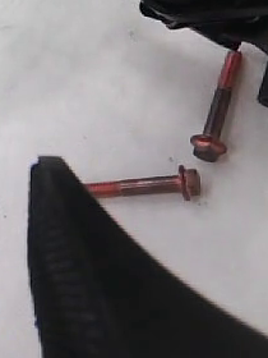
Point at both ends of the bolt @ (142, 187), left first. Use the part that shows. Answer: (86, 191) and (200, 182)
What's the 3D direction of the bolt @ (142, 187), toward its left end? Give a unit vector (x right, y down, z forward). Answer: [-0.97, 0.12, 0.19]
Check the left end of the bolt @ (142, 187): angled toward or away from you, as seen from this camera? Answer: away
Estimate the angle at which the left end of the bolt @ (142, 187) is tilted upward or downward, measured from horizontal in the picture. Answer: down by 5°
